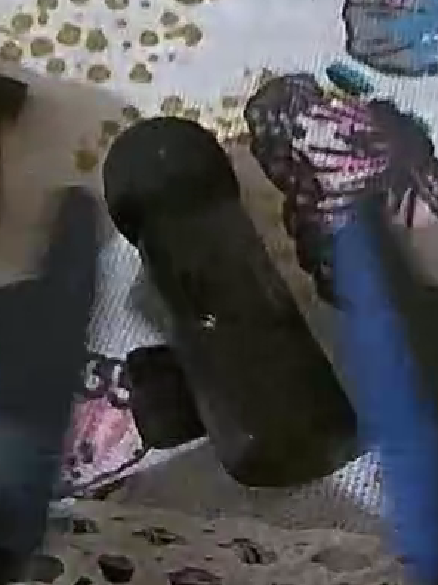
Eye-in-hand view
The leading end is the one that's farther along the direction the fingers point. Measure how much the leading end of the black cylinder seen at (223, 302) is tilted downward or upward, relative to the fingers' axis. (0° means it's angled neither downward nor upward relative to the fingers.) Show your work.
Ends: upper (141, 118); lower (309, 483)
Axis, lower to upper (right, down, forward): [-0.32, -0.71, 0.63]
Fingers: [0.00, -0.55, 0.84]
Result: upward by 15 deg
